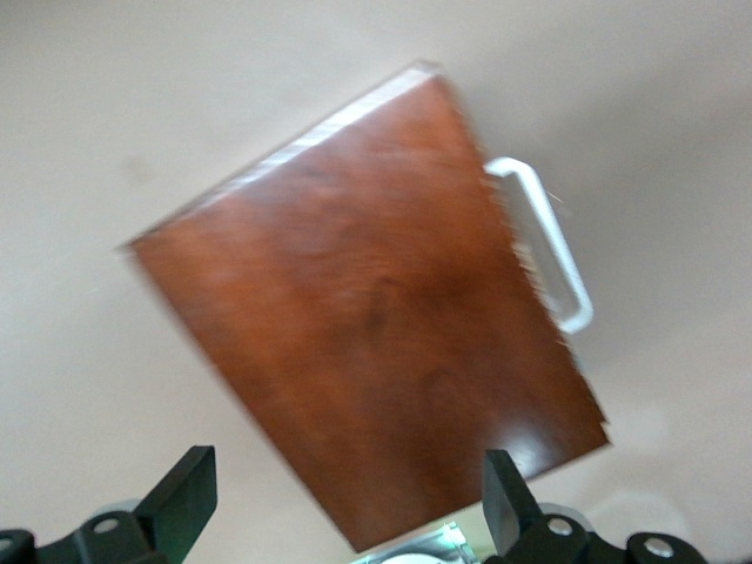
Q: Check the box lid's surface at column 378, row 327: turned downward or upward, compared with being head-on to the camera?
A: downward
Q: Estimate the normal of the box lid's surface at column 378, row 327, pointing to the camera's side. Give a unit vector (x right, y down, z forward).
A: x=-0.02, y=0.30, z=-0.95
